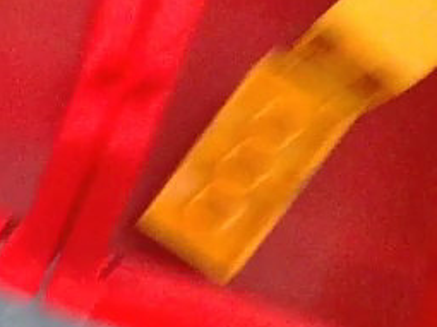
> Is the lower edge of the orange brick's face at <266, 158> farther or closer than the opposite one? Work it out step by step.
Normal (right, down, forward): x=0.27, y=-0.21, z=-0.94
Result: Closer.
